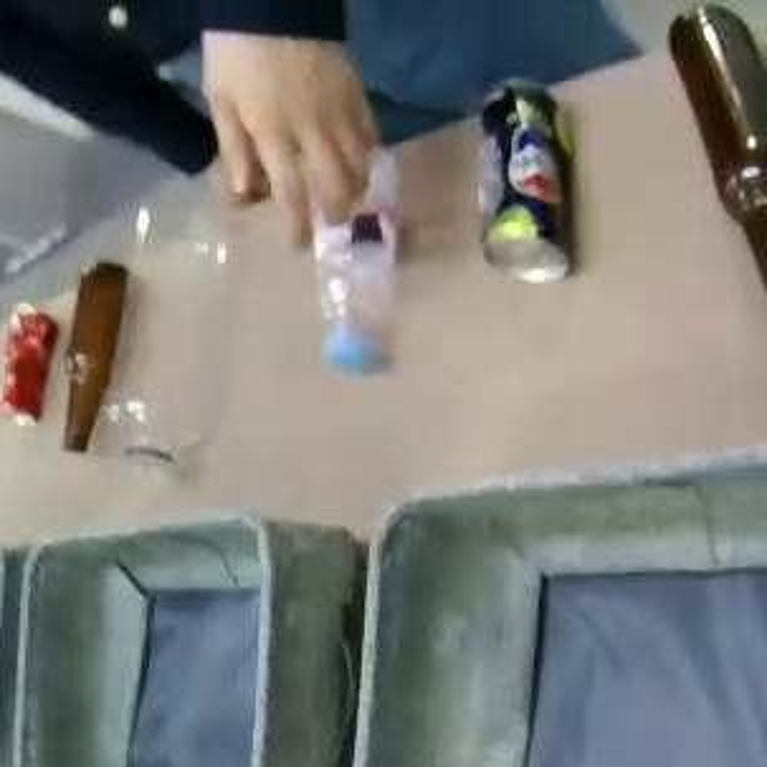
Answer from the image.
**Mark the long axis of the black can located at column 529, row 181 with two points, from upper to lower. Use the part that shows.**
column 526, row 83 and column 527, row 280

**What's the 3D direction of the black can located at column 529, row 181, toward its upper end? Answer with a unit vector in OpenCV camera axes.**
x=0.14, y=-0.94, z=0.30

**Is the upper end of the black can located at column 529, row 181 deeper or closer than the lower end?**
Deeper.

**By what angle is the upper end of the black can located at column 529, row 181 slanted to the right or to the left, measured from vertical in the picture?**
0°.

